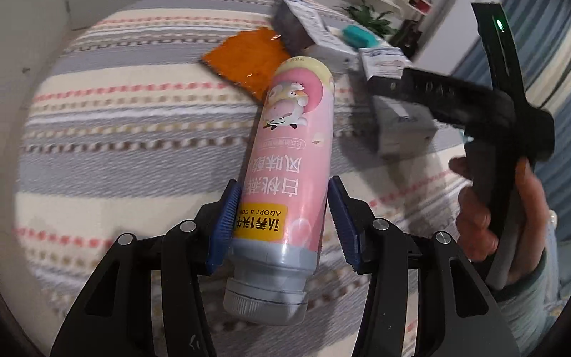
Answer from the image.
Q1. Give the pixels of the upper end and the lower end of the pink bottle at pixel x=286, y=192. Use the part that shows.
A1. x=307, y=56 and x=261, y=324

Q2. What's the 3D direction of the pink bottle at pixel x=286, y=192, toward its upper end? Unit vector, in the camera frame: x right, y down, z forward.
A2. x=0.16, y=-0.91, z=0.38

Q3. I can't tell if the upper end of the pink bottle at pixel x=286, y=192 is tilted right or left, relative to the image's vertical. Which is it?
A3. right

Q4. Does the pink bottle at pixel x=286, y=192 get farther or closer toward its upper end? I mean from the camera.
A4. farther

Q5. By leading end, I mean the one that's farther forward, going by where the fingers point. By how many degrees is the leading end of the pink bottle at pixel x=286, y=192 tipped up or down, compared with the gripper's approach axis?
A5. up by 40 degrees

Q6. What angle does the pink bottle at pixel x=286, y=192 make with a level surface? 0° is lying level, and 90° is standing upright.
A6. 4 degrees

